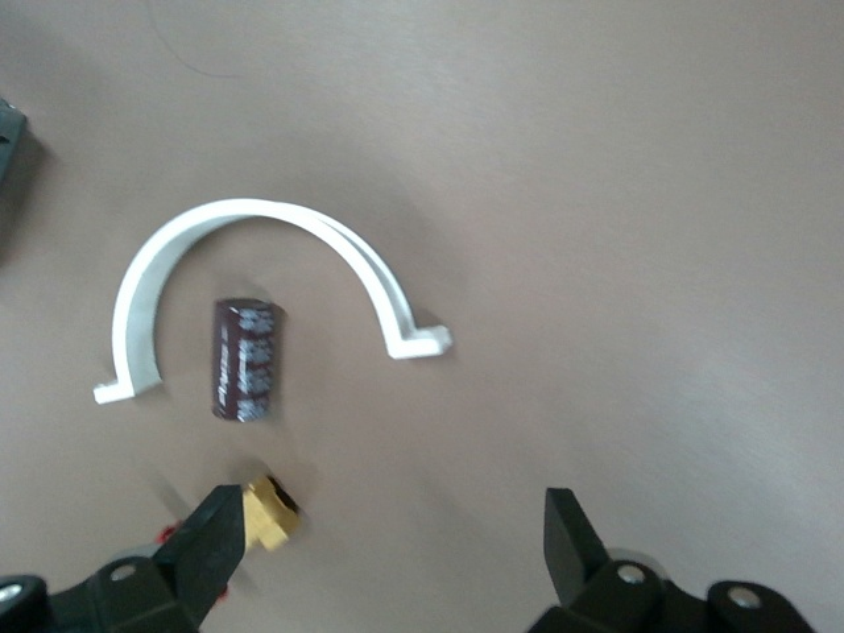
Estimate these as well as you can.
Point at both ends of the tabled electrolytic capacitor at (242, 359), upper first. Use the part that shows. (245, 298) and (240, 421)
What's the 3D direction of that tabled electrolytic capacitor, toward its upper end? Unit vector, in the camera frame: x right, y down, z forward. x=0.12, y=-0.97, z=-0.21
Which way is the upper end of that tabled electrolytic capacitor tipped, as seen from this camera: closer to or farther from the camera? closer
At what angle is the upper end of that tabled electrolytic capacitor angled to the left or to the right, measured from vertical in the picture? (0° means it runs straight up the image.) right by 3°
